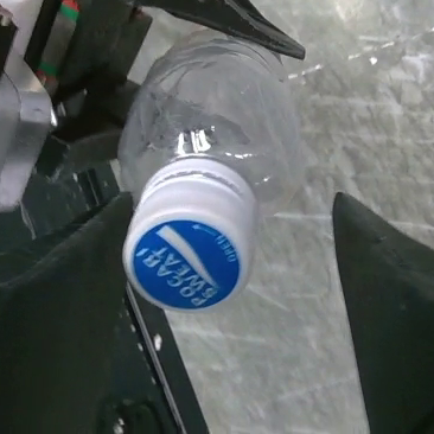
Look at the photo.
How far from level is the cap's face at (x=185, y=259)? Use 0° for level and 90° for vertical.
14 degrees.

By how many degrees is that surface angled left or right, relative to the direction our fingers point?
Left by 1 degree.

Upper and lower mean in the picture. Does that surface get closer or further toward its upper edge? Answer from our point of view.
Closer.

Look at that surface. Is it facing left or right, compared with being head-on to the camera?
Left.

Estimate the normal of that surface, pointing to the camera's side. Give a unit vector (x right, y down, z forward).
(-0.09, 0.49, -0.87)

